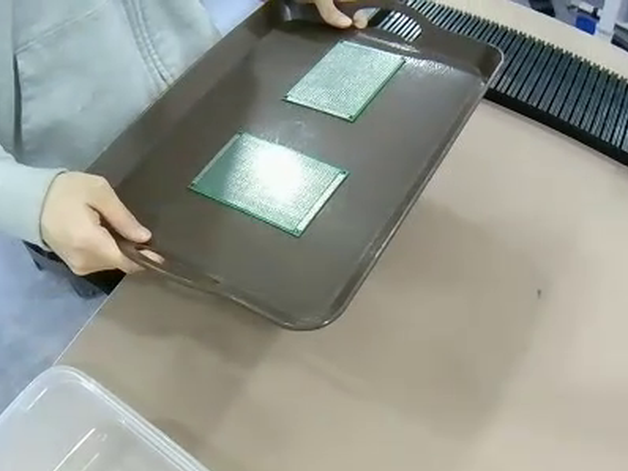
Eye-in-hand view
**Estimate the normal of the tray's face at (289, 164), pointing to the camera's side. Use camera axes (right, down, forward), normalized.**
(-0.13, -0.60, -0.79)

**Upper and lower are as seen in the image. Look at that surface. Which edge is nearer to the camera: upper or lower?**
Lower.

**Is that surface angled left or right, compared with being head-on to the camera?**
Left.

